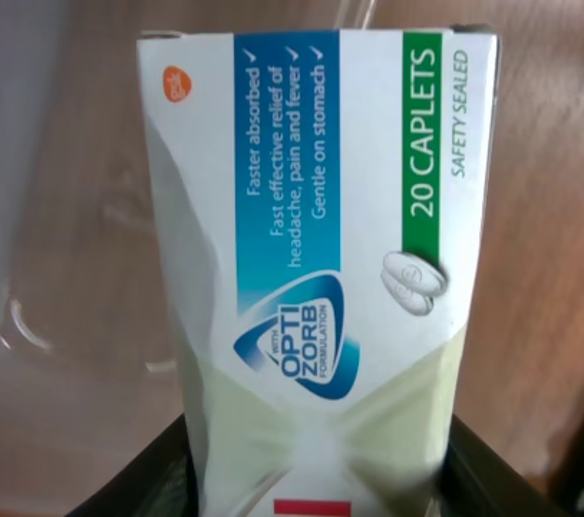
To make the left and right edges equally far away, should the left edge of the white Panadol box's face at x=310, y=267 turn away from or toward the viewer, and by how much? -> Turn it toward the viewer by 4 degrees
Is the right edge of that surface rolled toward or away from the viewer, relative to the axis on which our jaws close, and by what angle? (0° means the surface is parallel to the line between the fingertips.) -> Toward by 3 degrees
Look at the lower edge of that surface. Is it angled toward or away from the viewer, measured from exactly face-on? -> Away
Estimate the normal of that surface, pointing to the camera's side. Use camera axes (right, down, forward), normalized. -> (-0.11, 0.12, -0.99)
